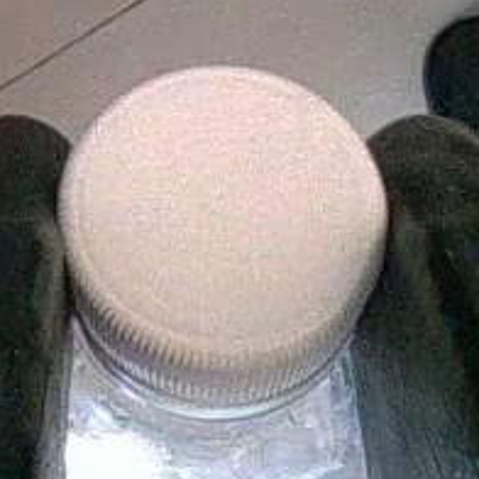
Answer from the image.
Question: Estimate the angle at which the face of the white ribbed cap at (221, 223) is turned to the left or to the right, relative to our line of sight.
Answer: 5° to the right

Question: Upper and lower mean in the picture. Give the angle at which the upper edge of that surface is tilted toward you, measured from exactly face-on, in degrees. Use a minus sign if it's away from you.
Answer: -24

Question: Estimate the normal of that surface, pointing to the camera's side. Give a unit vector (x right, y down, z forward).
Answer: (0.10, -0.39, -0.91)

